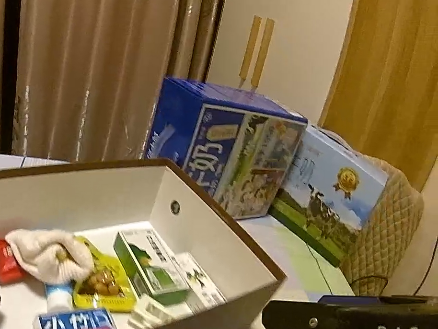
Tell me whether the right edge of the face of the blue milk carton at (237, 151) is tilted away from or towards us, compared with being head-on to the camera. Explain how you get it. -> Normal (right, down, forward): [0.61, 0.52, -0.60]
Result: away
